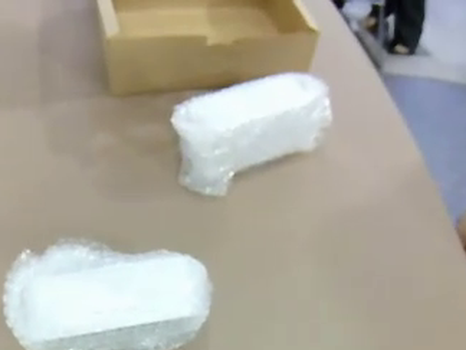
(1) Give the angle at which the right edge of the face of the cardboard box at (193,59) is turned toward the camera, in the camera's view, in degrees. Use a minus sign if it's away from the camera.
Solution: -13
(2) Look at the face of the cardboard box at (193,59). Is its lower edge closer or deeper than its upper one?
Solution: deeper
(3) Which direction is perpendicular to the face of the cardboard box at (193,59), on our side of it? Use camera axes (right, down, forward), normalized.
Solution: (0.21, 0.77, -0.61)
